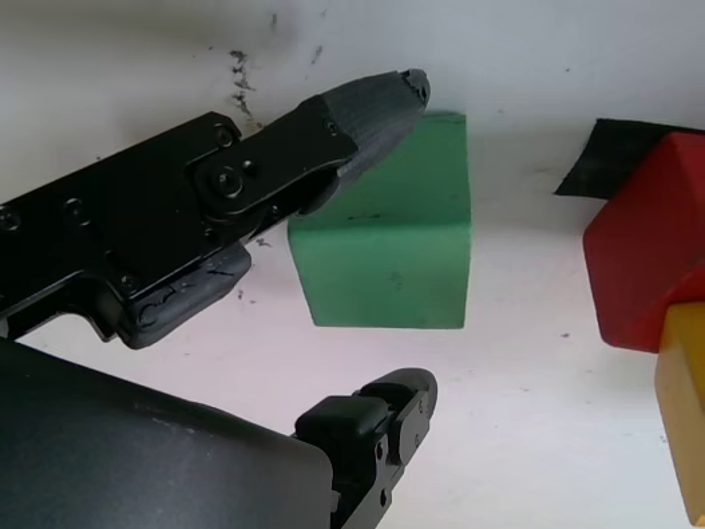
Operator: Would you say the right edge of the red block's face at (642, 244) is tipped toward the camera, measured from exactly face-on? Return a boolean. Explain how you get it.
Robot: Normal (right, down, forward): [-0.98, -0.17, -0.07]
Result: true
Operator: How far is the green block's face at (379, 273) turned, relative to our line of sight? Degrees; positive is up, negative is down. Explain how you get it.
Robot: Normal (right, down, forward): [-0.03, 0.74, -0.67]
Result: -49
